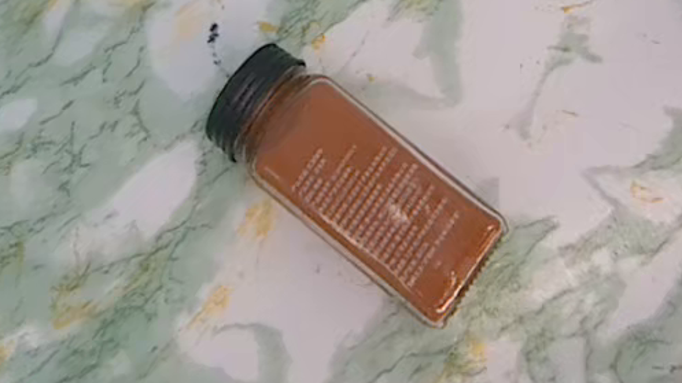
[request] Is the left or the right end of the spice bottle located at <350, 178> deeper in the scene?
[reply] left
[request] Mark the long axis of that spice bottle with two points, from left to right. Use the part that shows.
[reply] <233, 74> and <472, 285>
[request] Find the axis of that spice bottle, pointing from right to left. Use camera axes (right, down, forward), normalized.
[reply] [-0.76, -0.63, 0.15]
